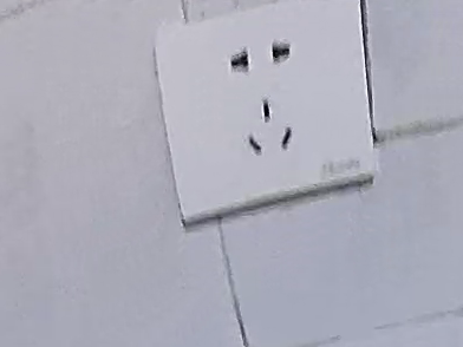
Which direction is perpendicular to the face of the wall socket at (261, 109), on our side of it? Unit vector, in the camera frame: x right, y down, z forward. (-0.09, 0.13, -0.99)
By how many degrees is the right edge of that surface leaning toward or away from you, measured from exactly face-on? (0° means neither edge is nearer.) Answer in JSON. {"direction": "toward", "degrees": 3}
